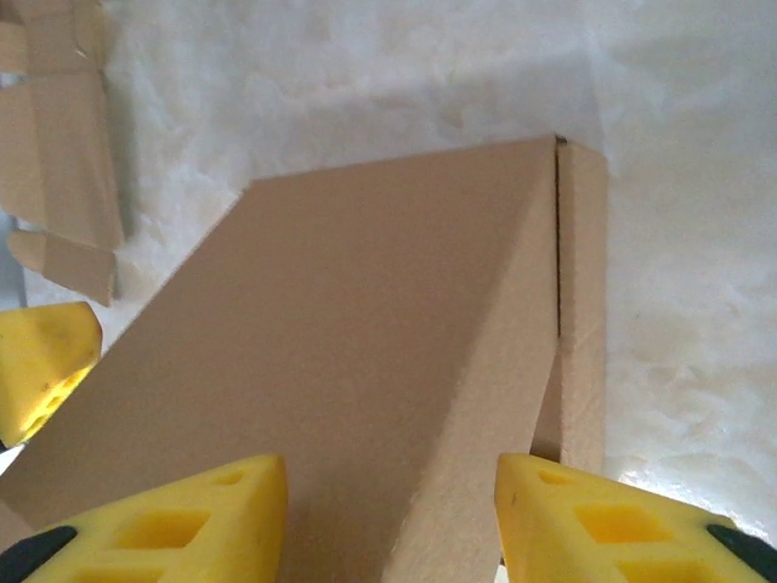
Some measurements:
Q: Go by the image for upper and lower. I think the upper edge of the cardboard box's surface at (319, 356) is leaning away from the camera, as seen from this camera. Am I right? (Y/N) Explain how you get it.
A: Normal (right, down, forward): (-0.39, -0.65, -0.64)
Result: Y
